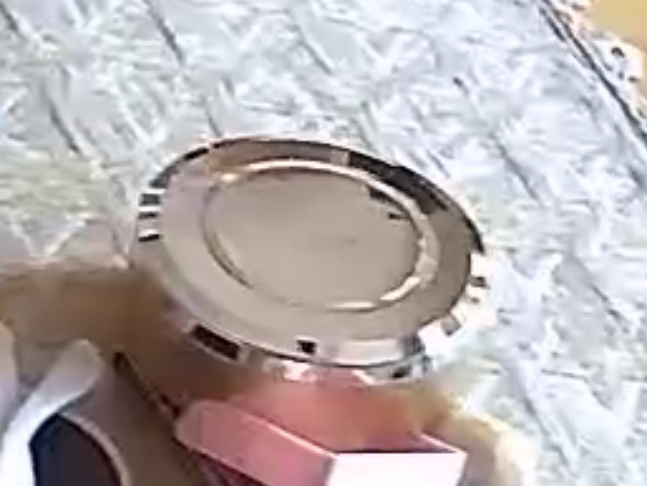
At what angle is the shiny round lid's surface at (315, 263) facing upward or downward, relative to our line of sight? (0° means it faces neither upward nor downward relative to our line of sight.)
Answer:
50° up.
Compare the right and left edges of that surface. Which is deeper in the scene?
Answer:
Right.
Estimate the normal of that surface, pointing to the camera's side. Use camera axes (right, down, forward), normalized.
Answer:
x=0.18, y=-0.76, z=-0.62
